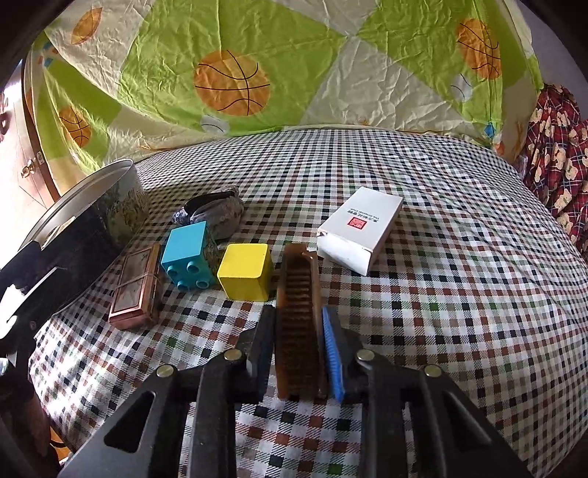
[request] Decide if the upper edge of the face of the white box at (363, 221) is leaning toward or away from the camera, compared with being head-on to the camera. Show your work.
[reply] Normal (right, down, forward): x=-0.09, y=-0.75, z=-0.66
Result: Away from the camera
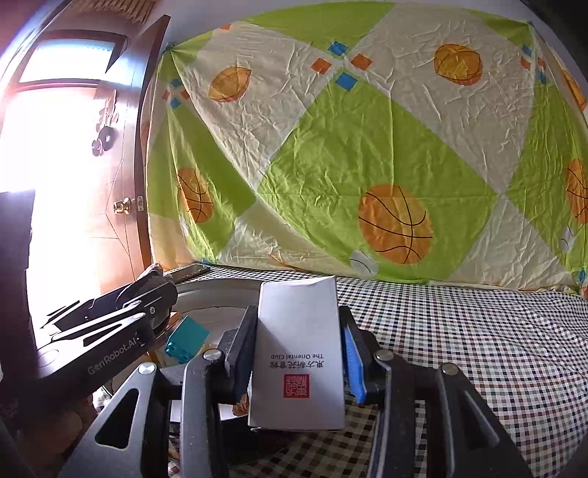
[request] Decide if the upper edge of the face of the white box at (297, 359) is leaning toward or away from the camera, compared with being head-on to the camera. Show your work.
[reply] Normal (right, down, forward): x=-0.13, y=-0.67, z=-0.73
Result: Away from the camera
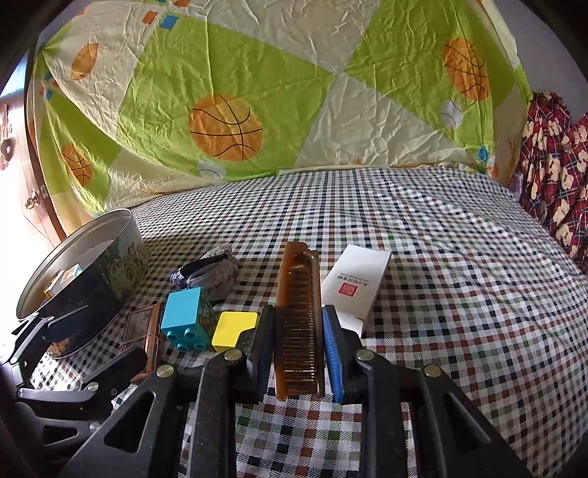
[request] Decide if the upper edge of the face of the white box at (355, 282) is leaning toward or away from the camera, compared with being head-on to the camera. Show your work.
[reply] Normal (right, down, forward): x=-0.14, y=-0.83, z=-0.54
Result: Away from the camera
